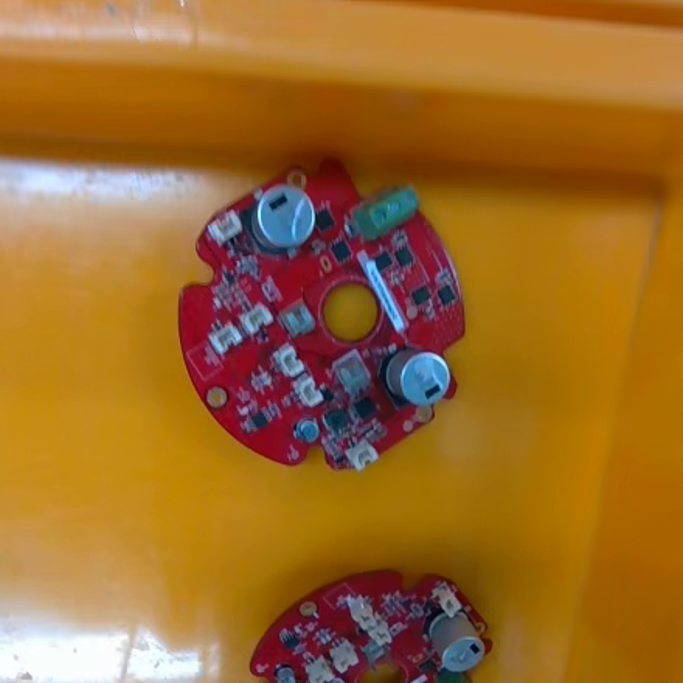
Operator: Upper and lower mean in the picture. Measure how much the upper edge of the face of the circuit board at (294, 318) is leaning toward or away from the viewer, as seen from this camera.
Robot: Toward the viewer by 1°.
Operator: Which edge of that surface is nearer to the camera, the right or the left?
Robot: The left edge.
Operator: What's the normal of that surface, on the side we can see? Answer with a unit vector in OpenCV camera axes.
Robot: (0.28, 0.05, -0.96)
